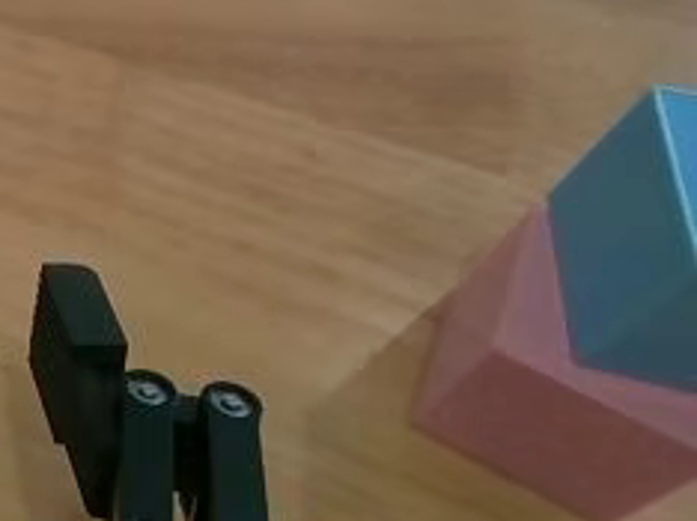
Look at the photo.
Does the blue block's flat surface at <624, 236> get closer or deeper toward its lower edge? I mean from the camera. Closer.
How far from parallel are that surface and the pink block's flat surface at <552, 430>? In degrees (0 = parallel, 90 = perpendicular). 69 degrees.
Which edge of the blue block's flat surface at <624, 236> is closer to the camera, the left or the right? Right.
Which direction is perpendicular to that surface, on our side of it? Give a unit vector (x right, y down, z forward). [-0.93, -0.18, -0.32]
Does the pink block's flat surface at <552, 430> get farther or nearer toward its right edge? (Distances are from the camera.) Nearer.
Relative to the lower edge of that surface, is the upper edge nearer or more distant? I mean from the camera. Nearer.
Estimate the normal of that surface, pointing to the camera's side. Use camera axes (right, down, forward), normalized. [-0.31, 0.72, -0.61]
